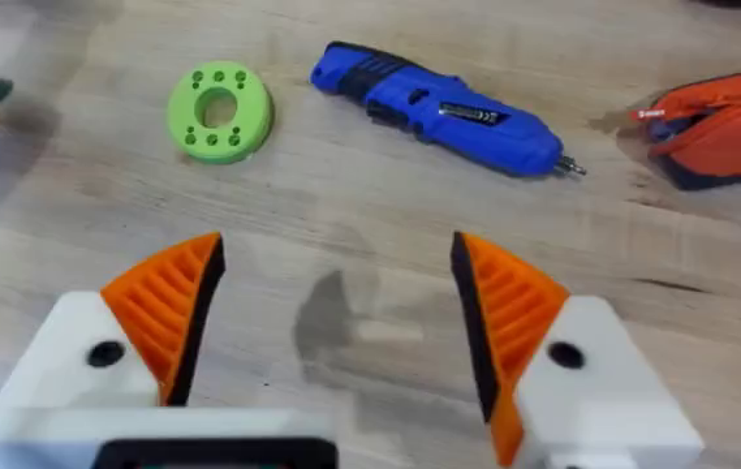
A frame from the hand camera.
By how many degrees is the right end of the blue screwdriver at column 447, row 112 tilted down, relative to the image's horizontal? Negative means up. 25
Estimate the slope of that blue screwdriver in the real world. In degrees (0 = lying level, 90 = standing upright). 4 degrees
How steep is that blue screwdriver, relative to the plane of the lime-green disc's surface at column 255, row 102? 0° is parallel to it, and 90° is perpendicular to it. 4 degrees
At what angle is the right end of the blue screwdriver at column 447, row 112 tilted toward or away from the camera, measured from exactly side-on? 9 degrees toward
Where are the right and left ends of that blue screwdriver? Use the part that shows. column 584, row 175 and column 319, row 53
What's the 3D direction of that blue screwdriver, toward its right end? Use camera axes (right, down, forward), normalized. [0.86, 0.48, -0.16]
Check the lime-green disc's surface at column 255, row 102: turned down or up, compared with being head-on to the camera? up
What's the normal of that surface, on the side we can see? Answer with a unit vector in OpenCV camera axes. [-0.03, -0.16, -0.99]
